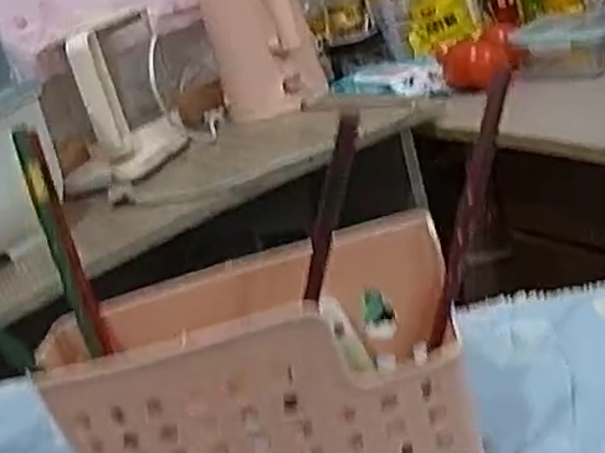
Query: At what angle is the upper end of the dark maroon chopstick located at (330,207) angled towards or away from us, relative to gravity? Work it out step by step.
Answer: Ends: upper (352,112); lower (308,303)
Axis, lower to upper (right, down, forward): x=0.18, y=-0.90, z=-0.40
Up: x=-0.31, y=-0.88, z=-0.35
Result: Towards us by 5 deg
